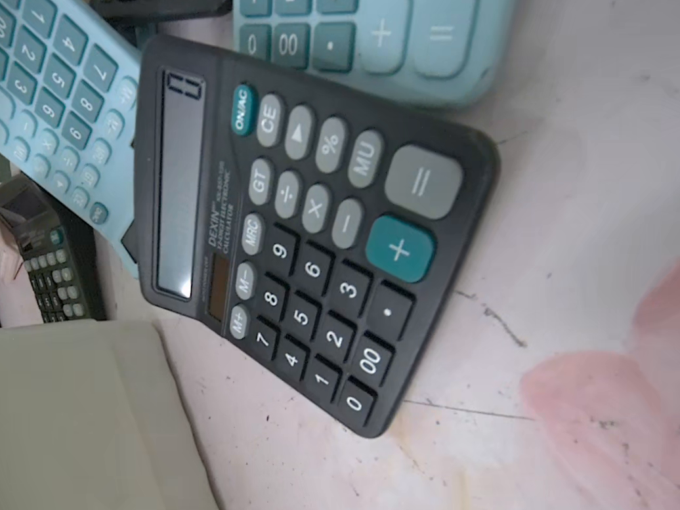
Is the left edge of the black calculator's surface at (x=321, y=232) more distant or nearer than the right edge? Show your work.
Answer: Normal (right, down, forward): [-0.51, 0.22, -0.83]
Result: More distant
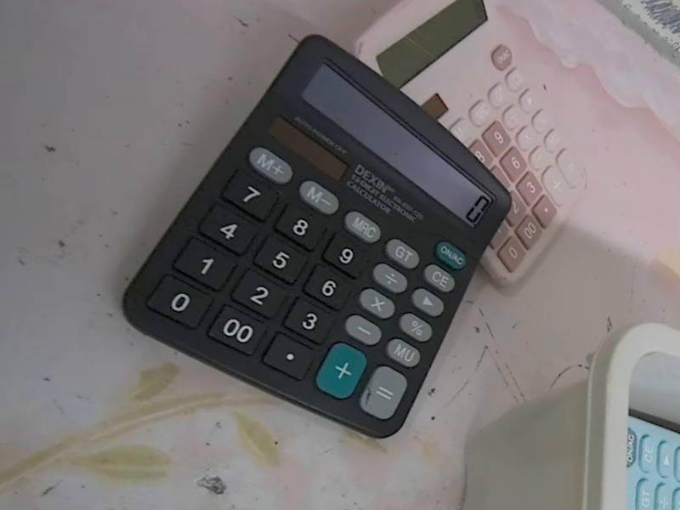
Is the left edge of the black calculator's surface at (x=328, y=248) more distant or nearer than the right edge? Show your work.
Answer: Normal (right, down, forward): [0.28, -0.21, -0.94]
Result: Nearer
